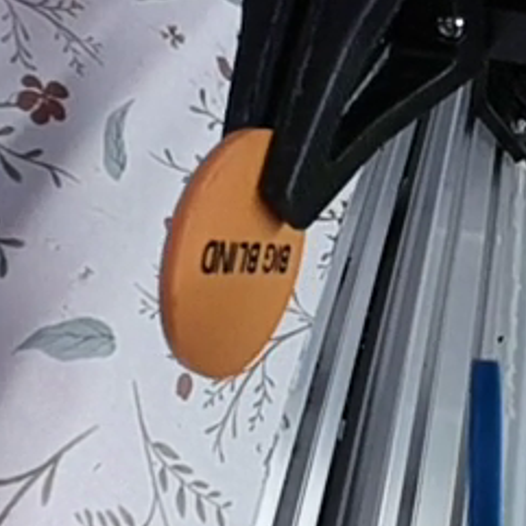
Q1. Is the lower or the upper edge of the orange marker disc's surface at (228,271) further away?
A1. The lower edge.

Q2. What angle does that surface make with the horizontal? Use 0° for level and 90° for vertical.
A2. 35°.

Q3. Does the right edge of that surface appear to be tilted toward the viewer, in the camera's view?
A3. No.

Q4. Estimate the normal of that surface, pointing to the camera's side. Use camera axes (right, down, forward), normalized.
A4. (0.82, 0.20, -0.53)

